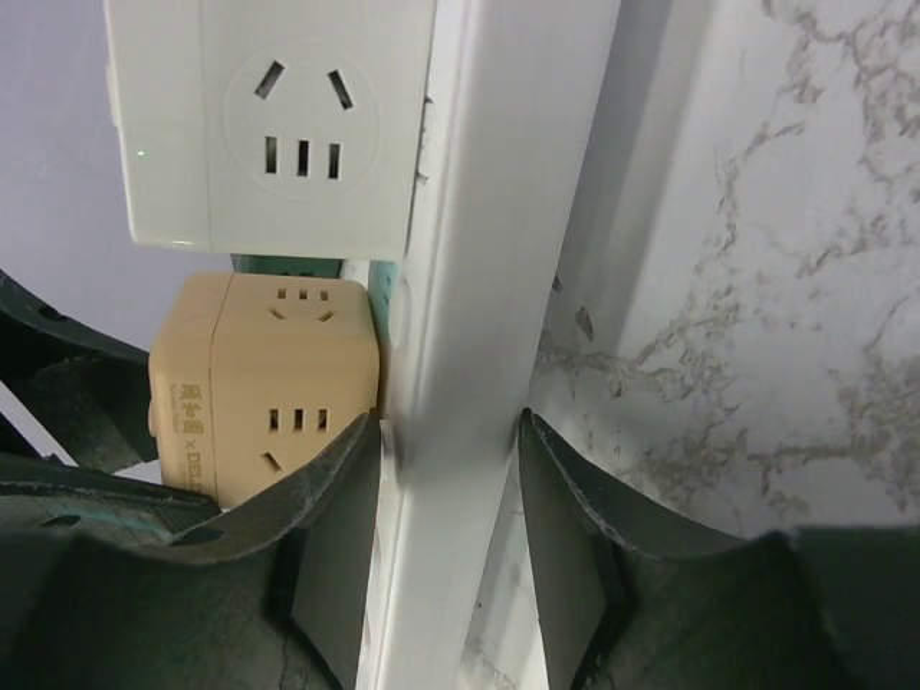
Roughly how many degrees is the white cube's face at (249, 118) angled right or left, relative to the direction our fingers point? right by 10 deg
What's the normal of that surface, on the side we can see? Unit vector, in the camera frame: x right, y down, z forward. [0.16, 0.44, -0.88]
